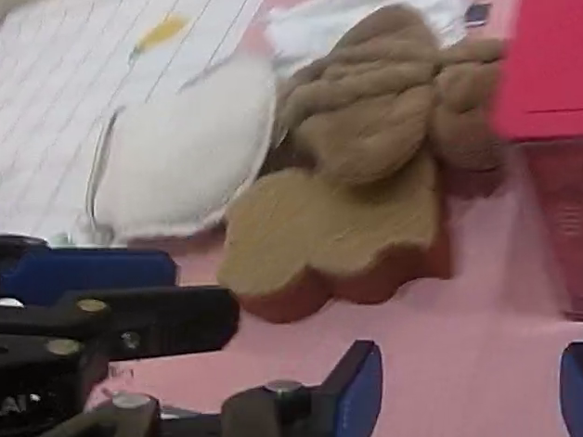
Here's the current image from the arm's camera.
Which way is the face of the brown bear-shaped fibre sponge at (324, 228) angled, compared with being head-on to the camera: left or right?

left

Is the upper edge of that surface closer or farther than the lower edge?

farther

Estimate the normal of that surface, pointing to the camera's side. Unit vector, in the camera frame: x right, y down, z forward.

[-0.49, -0.53, -0.69]

